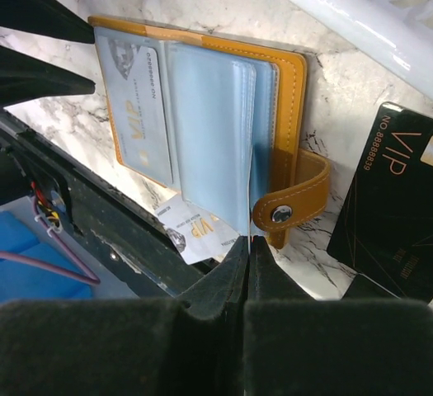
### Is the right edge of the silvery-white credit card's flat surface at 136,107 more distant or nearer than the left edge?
Nearer

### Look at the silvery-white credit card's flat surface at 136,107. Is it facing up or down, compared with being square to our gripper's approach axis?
Up

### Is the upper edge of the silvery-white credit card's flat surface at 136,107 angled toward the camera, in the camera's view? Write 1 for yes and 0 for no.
1

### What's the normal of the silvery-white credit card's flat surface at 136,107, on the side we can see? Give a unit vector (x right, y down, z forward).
(-0.68, 0.43, -0.59)

